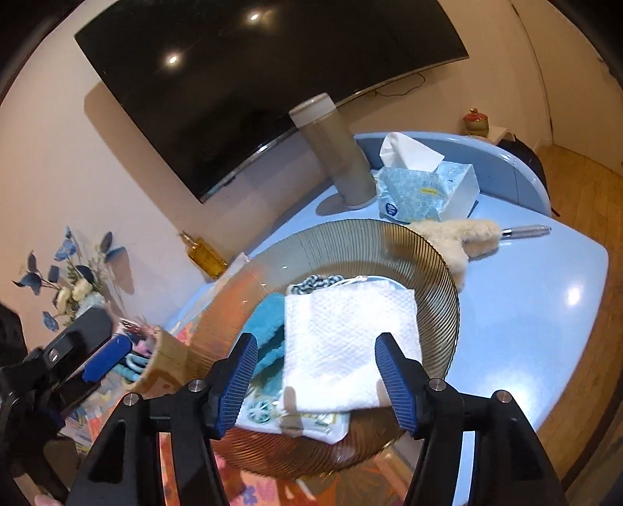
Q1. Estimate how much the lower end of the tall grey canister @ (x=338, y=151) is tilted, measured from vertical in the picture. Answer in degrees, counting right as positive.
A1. 30

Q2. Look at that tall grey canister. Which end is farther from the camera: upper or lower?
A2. Lower.

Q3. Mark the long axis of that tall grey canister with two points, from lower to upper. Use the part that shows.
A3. (x=367, y=205) and (x=306, y=100)

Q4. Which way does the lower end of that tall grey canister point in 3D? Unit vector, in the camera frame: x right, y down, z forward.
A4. (0.50, 0.66, 0.56)

